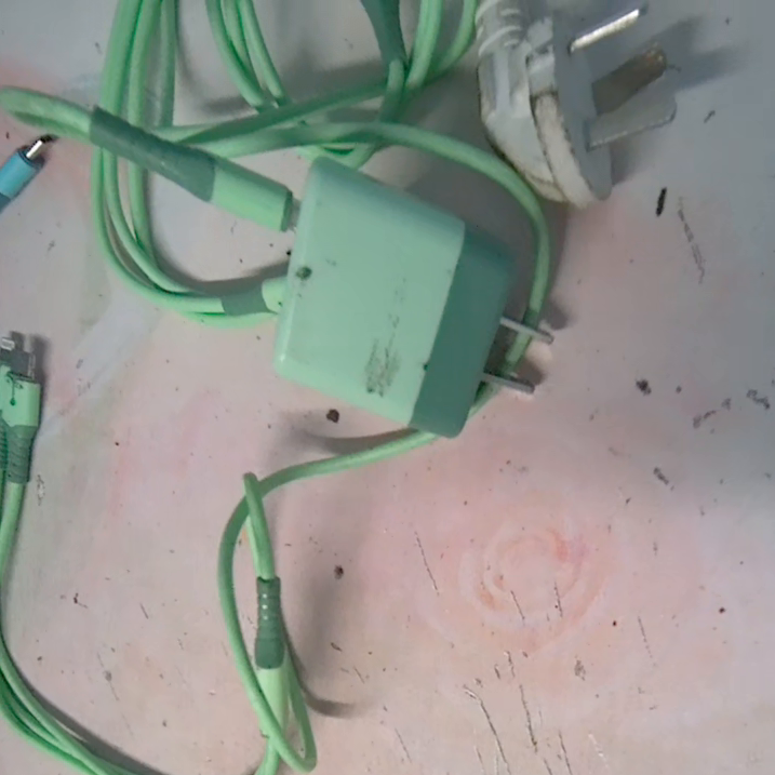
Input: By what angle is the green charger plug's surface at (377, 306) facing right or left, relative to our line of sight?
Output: left by 1 degree
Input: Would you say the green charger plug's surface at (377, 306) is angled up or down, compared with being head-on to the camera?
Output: down
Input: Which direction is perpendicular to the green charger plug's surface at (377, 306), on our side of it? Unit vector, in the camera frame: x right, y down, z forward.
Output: (-0.01, 0.23, -0.97)
